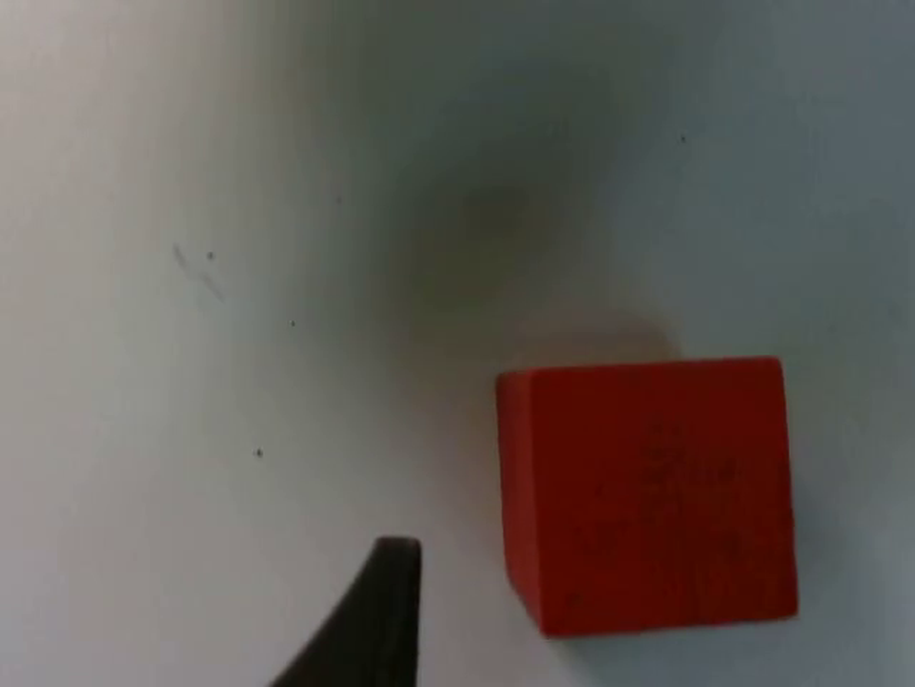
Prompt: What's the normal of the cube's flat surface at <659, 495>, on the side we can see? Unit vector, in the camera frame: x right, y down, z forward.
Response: [0.06, -0.10, -0.99]

